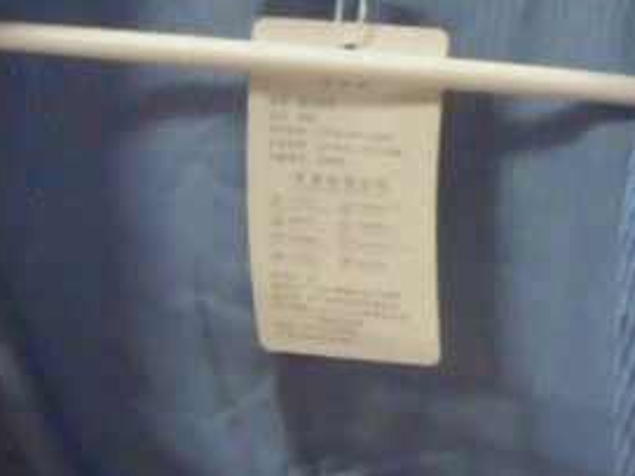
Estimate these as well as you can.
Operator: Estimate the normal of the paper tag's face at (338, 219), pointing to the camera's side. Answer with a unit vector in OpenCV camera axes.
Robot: (-0.24, 0.30, -0.93)
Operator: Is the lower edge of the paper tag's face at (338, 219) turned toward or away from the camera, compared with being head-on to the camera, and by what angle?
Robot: 16° away.
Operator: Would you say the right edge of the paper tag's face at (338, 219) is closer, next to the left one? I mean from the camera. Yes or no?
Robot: Yes.
